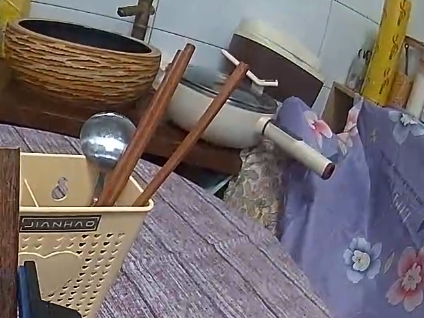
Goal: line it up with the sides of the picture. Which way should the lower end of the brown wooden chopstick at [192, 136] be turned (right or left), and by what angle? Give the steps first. Ends: lower [135, 207]; upper [245, 63]
Result: Turn it right by 37°
